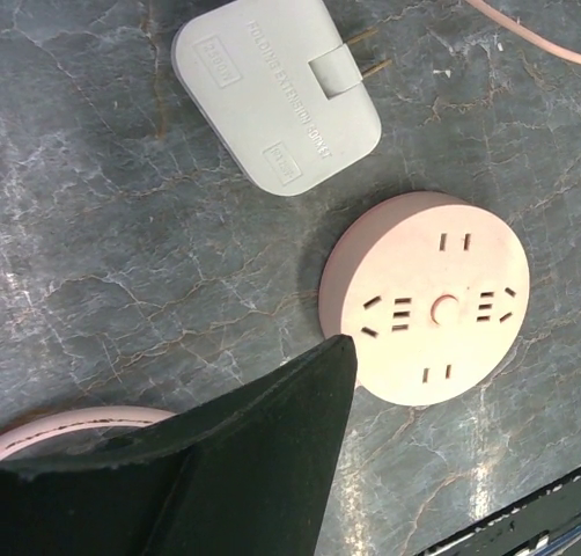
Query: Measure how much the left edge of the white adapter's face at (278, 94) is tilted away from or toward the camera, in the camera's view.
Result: toward the camera by 15°
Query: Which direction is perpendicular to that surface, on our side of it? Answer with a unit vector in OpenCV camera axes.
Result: (0.28, 0.29, -0.92)
